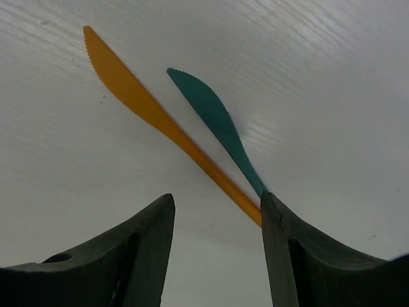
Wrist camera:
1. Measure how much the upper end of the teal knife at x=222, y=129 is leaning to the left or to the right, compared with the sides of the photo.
34 deg to the left.
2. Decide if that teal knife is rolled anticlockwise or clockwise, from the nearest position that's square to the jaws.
Anticlockwise.
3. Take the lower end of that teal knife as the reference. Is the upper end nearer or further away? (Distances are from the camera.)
Nearer.
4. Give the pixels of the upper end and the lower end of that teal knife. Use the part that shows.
x=177, y=62 and x=265, y=194
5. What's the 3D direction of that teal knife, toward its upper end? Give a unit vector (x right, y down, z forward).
(-0.53, -0.71, -0.46)
